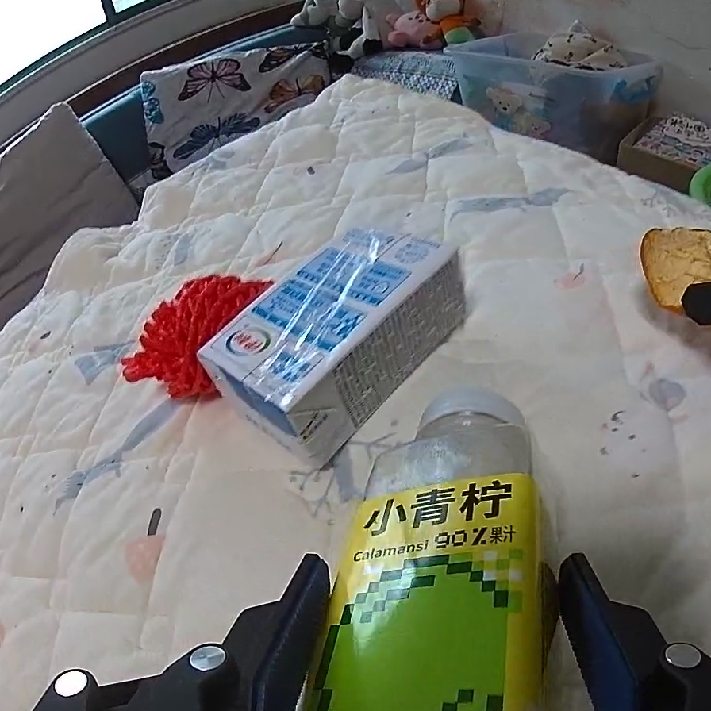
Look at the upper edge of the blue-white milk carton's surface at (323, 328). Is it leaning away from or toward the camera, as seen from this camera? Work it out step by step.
Normal (right, down, forward): (-0.24, -0.67, -0.70)
Result: away from the camera
